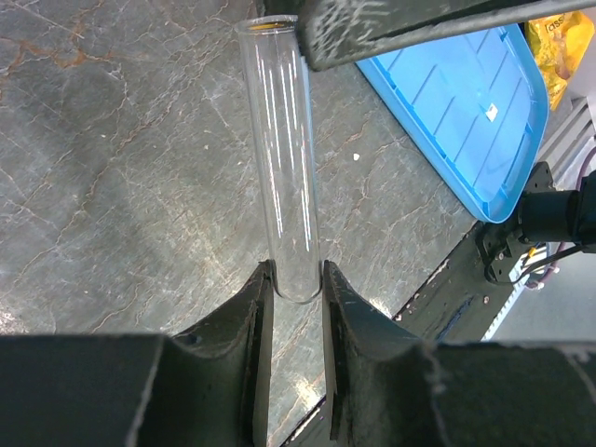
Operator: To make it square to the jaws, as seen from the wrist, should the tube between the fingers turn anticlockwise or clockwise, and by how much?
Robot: Turn it 5 degrees clockwise.
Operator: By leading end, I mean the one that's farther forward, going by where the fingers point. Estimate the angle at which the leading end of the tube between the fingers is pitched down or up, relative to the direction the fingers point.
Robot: 65 degrees up.
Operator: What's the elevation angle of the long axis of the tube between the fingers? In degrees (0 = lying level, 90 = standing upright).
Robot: 18 degrees.
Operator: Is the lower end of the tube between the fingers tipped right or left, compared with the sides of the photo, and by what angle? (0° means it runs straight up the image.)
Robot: 6 degrees right.
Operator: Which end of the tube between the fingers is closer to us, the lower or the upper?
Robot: Upper.
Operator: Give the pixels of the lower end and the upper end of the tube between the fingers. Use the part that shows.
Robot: 300,304 and 272,15
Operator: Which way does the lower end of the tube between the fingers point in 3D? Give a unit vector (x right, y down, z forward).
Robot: x=0.08, y=0.91, z=0.42
